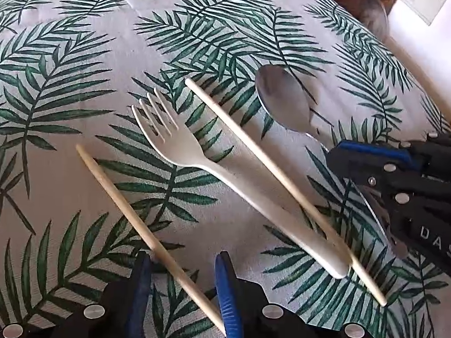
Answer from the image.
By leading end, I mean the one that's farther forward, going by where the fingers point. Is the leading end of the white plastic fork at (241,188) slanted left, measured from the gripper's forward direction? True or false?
true
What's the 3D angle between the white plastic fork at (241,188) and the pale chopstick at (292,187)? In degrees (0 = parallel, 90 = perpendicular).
12°
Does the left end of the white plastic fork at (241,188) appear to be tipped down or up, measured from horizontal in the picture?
up
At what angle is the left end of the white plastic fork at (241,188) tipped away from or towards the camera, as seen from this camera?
7° away from the camera
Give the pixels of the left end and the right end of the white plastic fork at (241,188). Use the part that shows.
(130,109) and (348,272)
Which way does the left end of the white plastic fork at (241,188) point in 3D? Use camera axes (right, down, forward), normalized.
[-0.80, -0.57, 0.18]
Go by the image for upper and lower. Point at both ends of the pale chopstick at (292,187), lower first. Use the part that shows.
(385,305) and (184,80)
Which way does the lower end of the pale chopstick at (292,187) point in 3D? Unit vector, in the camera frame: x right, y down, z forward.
[0.65, 0.71, -0.25]
